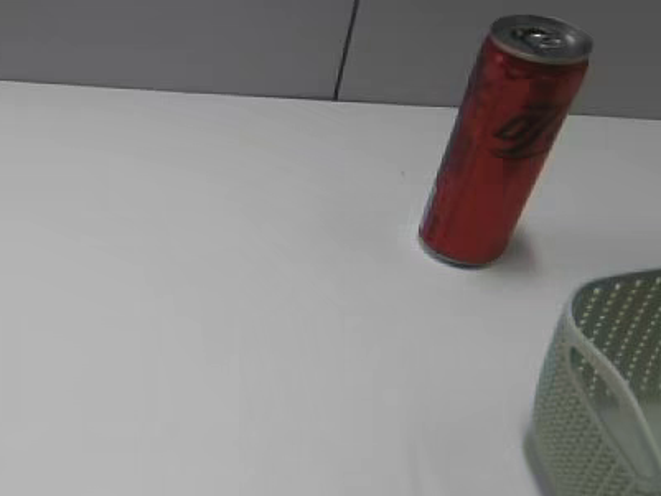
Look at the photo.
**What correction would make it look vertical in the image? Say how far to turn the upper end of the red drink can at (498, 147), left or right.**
Turn it 23 deg left

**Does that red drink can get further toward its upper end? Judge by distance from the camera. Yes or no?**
No

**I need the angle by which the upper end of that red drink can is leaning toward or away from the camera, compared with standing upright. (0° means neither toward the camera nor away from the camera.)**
2 deg toward the camera

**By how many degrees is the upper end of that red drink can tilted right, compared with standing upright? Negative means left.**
1

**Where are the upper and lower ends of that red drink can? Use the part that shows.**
(551, 18) and (449, 263)

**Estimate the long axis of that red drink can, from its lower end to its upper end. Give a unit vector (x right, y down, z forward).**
[0.17, -0.74, -0.65]

